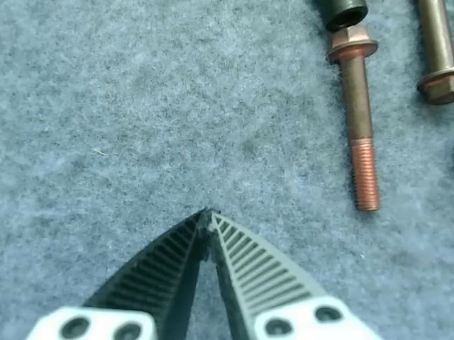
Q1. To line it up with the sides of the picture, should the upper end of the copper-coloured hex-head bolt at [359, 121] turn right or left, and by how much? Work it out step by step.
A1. Ends: upper [349, 27]; lower [369, 210]
Result: turn it 6 degrees right

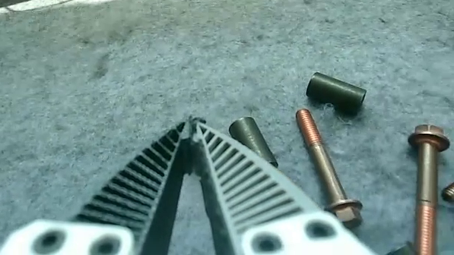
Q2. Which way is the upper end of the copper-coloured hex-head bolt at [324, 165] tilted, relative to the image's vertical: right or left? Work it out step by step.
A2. Ends: upper [300, 109]; lower [351, 228]
Result: left

